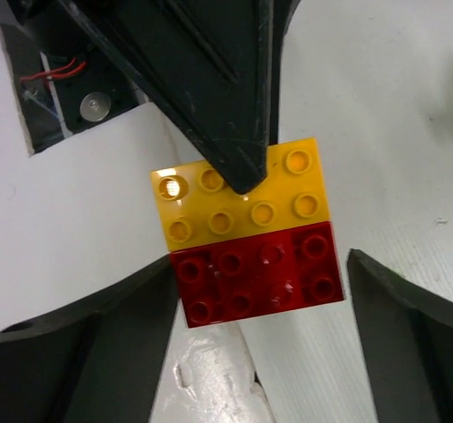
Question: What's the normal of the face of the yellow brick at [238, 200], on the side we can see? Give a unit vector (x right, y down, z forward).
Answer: (-0.16, 0.13, -0.98)

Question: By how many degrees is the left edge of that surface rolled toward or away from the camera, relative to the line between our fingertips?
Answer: away by 1°

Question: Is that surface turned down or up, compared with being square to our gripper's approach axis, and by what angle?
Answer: up by 42°

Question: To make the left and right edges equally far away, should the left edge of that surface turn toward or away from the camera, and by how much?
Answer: turn it toward the camera by 7°

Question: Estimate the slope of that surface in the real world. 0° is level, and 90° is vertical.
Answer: 19°

